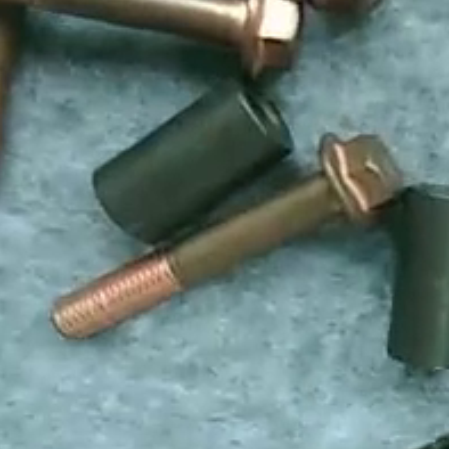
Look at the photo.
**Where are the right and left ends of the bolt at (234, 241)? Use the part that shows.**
(395, 163) and (57, 328)

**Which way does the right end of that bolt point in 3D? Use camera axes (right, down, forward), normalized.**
[0.81, -0.43, -0.41]

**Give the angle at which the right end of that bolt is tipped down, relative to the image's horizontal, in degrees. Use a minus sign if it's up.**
-26

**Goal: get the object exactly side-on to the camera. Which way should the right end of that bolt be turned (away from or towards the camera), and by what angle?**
turn it 25 degrees away from the camera

